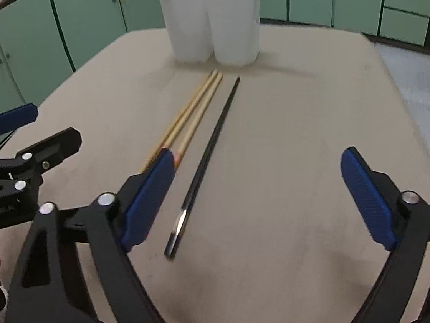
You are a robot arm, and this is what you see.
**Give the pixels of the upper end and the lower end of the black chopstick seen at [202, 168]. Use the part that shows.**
[239, 76] and [167, 258]

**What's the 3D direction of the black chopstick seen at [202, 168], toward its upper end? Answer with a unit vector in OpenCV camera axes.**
x=0.28, y=-0.77, z=0.56

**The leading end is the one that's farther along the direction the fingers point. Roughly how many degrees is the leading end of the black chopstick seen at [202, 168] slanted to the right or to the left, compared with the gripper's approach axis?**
right by 10 degrees

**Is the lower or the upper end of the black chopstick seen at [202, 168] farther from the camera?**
upper

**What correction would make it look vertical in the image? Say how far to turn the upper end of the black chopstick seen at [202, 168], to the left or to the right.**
turn it left by 22 degrees

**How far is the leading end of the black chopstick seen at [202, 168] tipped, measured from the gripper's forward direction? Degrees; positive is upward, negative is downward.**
19

